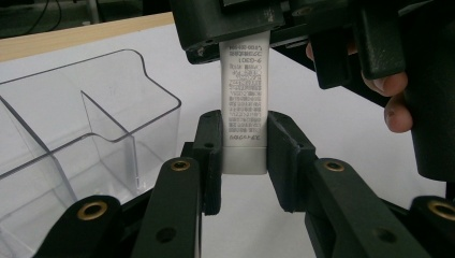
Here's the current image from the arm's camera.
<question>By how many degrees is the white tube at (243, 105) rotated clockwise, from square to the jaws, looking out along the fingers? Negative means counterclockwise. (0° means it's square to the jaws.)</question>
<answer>-3</answer>
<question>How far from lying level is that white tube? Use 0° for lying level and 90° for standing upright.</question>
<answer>53°</answer>
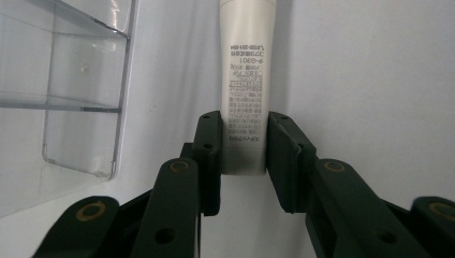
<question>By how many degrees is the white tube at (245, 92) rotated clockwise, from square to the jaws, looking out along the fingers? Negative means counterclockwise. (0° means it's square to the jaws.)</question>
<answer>3</answer>
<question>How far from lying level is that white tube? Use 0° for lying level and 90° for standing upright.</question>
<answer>6°</answer>
